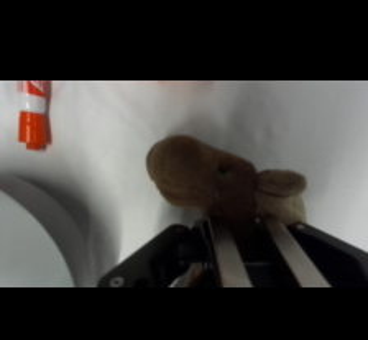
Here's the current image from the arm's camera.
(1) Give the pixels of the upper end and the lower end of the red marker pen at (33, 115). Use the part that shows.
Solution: (32, 78) and (33, 148)
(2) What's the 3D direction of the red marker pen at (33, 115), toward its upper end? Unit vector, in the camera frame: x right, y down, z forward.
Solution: x=0.16, y=-0.98, z=-0.15
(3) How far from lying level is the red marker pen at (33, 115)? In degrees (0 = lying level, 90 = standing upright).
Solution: 4°
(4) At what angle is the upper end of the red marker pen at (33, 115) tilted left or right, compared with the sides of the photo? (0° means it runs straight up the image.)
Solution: 1° left
